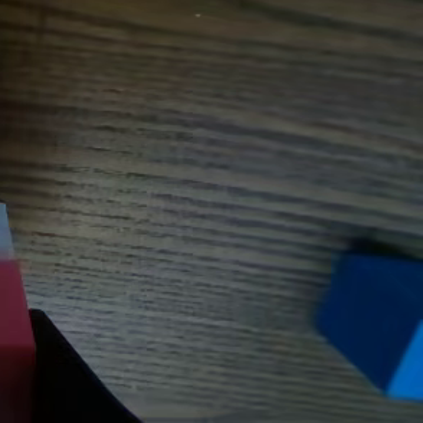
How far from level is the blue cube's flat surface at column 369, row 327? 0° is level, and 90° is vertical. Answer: 88°.
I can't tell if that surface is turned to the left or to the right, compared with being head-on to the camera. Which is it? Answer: Left.
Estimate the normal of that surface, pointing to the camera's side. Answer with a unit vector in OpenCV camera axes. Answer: [-0.87, -0.11, -0.47]
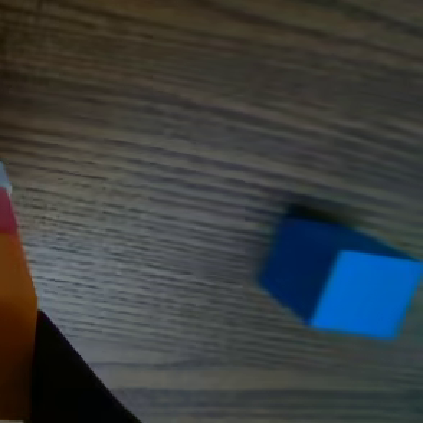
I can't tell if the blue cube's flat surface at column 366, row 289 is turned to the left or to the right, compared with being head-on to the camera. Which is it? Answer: Right.
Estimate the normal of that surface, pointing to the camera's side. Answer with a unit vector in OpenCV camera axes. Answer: [0.44, 0.32, -0.84]
